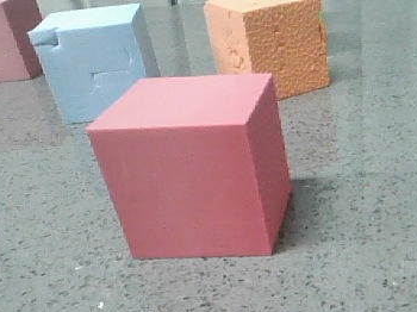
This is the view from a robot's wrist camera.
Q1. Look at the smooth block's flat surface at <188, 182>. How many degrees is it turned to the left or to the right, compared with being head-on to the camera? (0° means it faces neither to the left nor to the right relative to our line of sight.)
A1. 19° left

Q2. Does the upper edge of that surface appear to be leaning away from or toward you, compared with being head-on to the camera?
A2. toward

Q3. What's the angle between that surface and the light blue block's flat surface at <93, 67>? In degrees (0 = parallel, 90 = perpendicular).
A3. 14°

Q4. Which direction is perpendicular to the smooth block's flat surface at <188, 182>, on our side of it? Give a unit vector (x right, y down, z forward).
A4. [-0.26, 0.42, -0.87]

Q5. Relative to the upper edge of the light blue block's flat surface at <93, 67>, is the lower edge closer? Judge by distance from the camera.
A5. no

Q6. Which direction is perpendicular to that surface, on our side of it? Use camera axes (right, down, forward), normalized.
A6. [-0.02, 0.42, -0.91]

